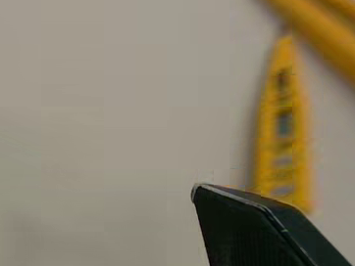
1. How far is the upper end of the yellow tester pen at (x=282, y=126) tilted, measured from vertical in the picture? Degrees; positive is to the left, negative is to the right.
-1
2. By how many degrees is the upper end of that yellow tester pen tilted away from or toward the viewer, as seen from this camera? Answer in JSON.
{"direction": "away", "degrees": 52}
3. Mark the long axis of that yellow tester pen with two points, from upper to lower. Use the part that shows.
(x=284, y=35) and (x=281, y=211)
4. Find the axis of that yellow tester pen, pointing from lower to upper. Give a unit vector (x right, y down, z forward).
[0.13, -0.65, 0.75]
